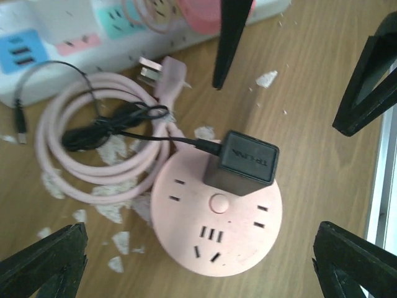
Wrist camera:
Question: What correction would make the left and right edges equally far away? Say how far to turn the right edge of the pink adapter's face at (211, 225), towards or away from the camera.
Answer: turn it 12° towards the camera

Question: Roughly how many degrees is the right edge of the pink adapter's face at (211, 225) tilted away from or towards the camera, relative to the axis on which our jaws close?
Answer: 9° away from the camera

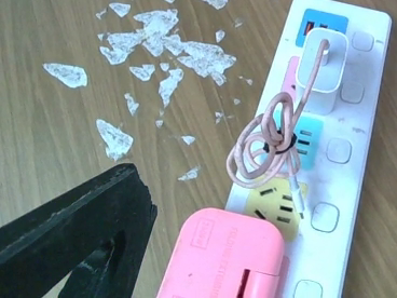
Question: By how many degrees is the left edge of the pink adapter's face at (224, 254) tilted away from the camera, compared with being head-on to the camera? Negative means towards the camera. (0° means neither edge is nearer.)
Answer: 9

